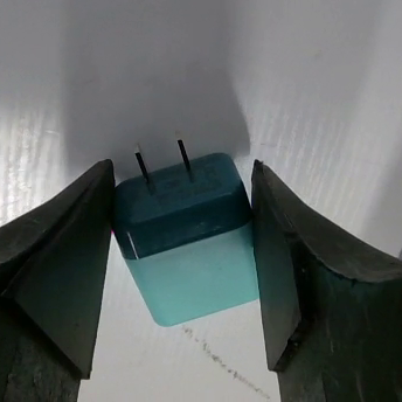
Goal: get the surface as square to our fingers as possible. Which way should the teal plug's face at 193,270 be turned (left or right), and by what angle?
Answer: Turn it left by 11°
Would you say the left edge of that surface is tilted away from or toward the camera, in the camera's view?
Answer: Toward the camera
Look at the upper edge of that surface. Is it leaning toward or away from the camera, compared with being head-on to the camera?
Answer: Toward the camera
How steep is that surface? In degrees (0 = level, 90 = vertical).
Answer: 4°
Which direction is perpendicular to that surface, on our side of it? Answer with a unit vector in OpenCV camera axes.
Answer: [0.17, 0.59, -0.79]
